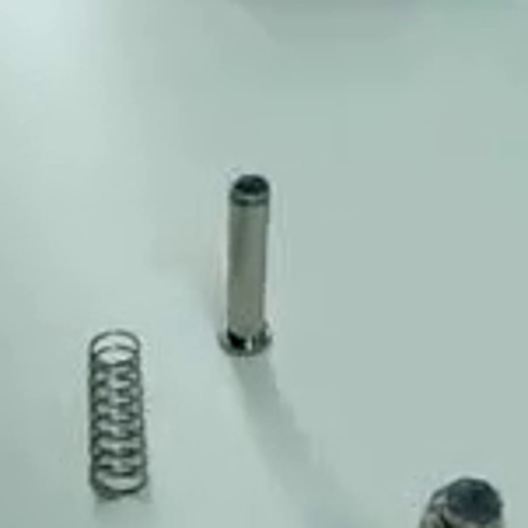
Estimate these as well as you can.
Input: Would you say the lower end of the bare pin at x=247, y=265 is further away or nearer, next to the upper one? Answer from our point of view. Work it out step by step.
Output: Ends: lower x=245, y=355; upper x=249, y=176
Axis, upper to lower (right, down, forward): (-0.03, 0.77, 0.64)
Result: Further away.
